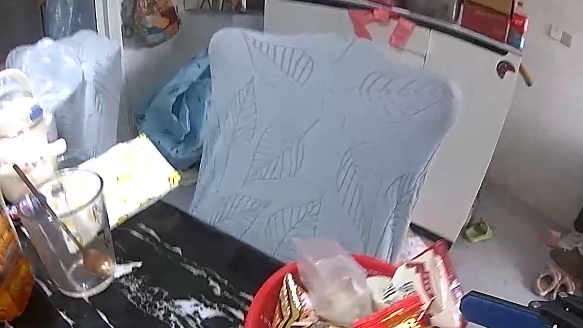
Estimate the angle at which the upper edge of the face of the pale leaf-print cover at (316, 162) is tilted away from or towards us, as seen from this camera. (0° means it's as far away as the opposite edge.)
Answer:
2 degrees away
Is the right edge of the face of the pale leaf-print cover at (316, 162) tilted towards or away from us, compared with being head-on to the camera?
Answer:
towards
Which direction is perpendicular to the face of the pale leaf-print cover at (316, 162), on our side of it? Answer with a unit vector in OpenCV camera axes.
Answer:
x=-0.33, y=-0.03, z=-0.94
